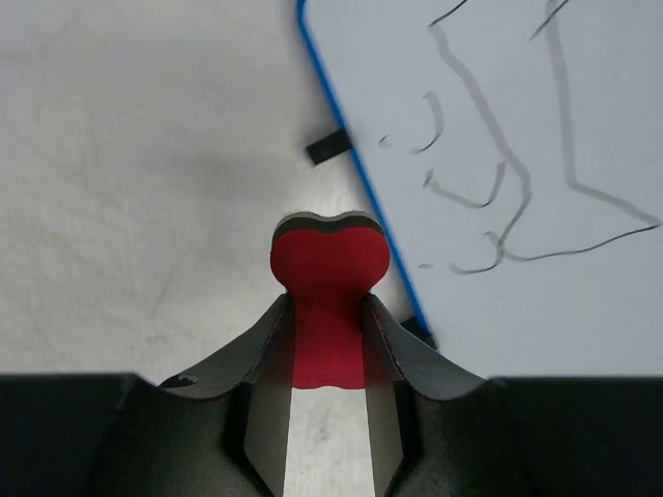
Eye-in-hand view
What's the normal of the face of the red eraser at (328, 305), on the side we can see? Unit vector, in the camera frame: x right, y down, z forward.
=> [0.04, 0.48, -0.88]
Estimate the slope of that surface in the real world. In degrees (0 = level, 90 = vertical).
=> 17 degrees
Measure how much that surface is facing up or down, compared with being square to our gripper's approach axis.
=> 21 degrees up
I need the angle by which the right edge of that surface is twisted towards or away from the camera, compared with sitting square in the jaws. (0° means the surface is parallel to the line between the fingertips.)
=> 3 degrees away from the camera
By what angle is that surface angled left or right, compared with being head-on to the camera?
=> 3 degrees right
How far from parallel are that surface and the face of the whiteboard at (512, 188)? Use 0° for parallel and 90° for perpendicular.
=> 18 degrees
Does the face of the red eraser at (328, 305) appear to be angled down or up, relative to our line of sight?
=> Down
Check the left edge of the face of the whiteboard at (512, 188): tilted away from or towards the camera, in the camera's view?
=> Towards the camera
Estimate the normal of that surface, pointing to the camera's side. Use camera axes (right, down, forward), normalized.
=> [0.18, 0.21, -0.96]
